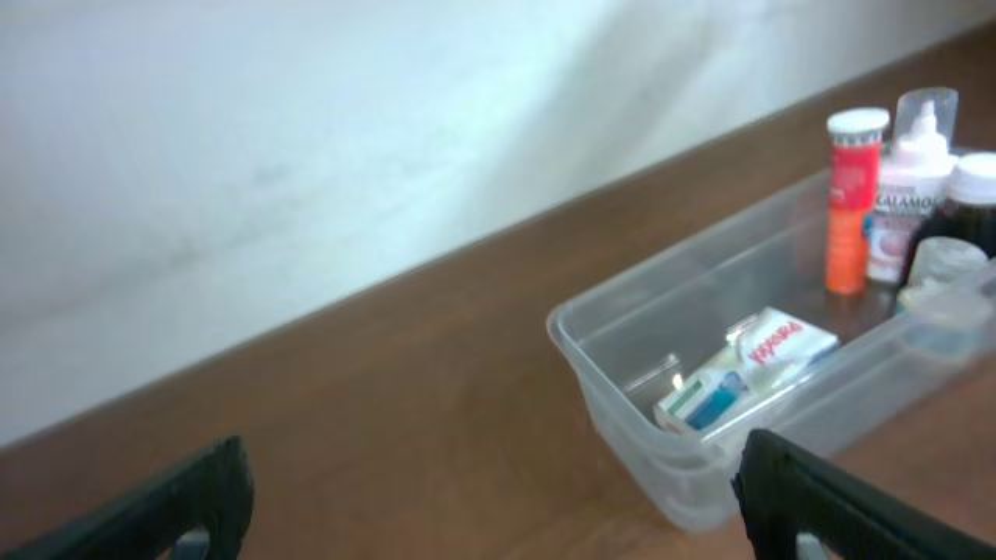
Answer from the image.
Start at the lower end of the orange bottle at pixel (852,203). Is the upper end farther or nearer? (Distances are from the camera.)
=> Nearer.
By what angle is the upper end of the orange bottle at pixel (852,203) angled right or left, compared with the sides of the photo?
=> 5° right.
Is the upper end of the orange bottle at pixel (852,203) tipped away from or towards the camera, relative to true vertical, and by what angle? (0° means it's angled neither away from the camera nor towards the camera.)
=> 2° away from the camera.
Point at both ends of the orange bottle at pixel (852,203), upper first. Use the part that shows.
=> (859,108) and (844,293)
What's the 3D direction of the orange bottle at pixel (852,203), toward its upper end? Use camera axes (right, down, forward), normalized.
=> (-0.28, -0.82, -0.50)
